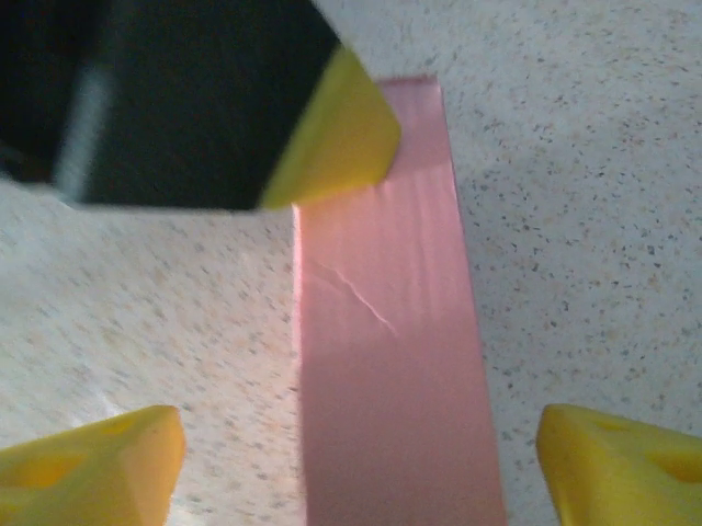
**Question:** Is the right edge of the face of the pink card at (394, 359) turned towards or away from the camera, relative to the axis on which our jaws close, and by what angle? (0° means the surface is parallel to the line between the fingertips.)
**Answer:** towards the camera by 4 degrees

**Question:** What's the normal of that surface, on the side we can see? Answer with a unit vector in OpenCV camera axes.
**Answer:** (-0.09, -0.33, -0.94)

